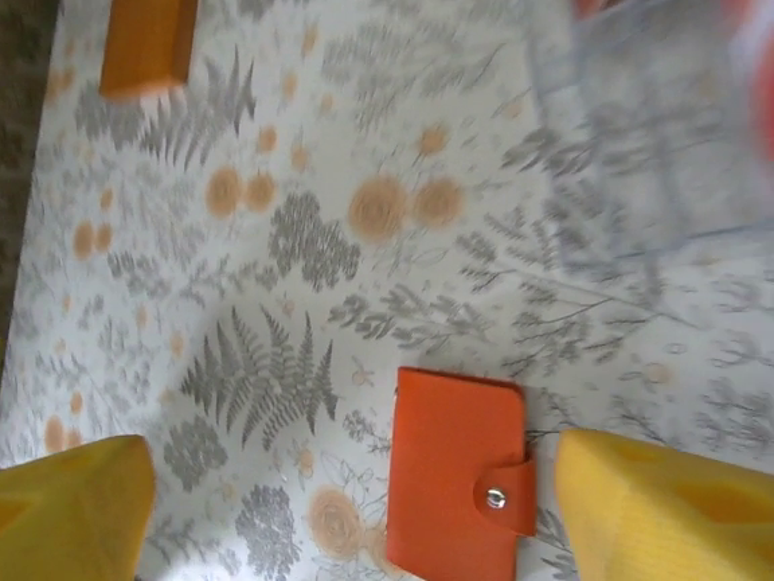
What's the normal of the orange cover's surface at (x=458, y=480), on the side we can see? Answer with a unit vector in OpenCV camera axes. (-0.55, -0.07, -0.83)
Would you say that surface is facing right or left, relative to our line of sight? Left.
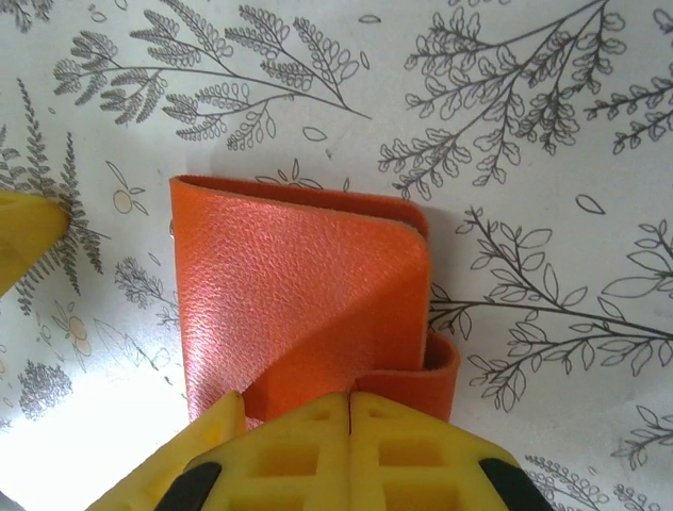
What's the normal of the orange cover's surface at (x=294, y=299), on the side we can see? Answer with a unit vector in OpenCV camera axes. (-0.45, 0.31, -0.84)
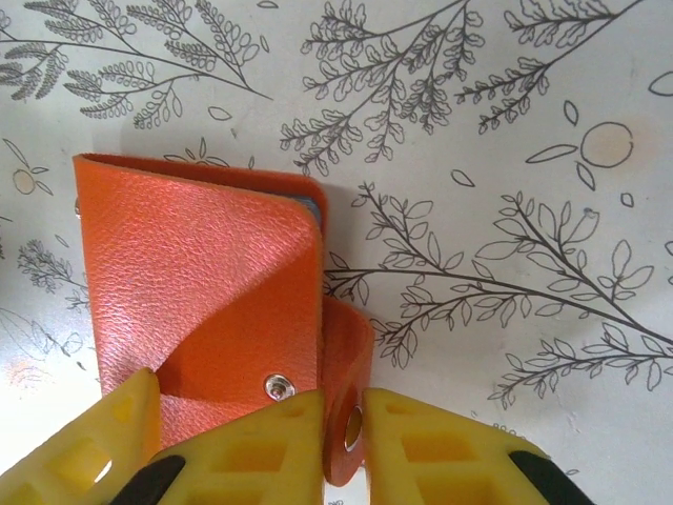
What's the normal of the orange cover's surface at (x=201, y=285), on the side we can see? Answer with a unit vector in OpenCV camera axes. (-0.33, 0.29, -0.90)
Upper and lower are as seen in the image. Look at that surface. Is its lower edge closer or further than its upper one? Further.
